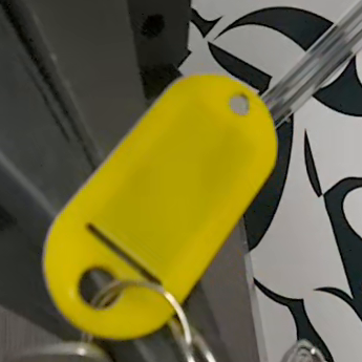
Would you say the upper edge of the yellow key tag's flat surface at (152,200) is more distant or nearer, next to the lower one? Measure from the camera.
More distant
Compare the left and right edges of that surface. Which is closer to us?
Left
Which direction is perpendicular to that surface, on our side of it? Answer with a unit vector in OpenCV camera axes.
[0.28, -0.32, -0.90]
